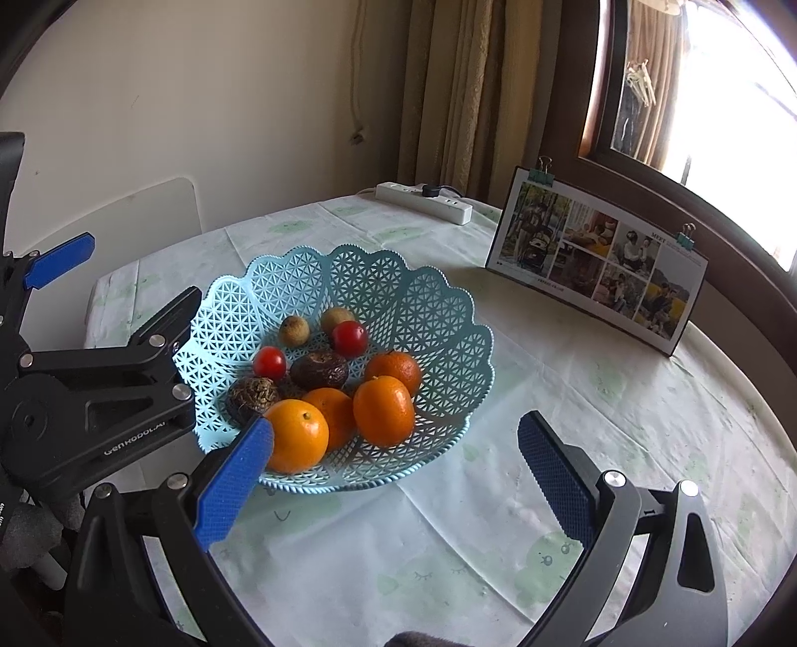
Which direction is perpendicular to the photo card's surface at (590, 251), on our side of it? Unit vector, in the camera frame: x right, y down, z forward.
(-0.45, 0.25, -0.85)
